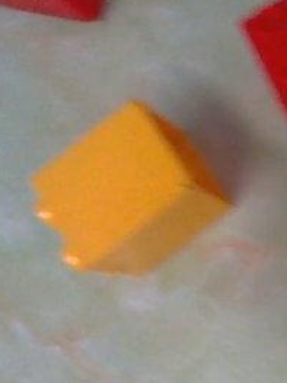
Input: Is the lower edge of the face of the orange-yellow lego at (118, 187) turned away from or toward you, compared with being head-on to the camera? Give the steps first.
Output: Normal (right, down, forward): [-0.47, -0.20, -0.86]
Result: toward me
